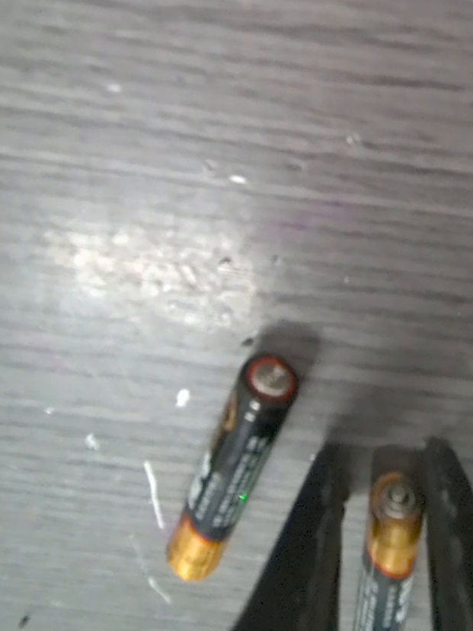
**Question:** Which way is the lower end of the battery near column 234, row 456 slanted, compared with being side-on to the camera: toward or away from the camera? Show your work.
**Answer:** Ends: lower column 181, row 578; upper column 277, row 356
Axis, upper to lower (right, down, forward): [-0.32, 0.80, 0.50]
Result: away from the camera

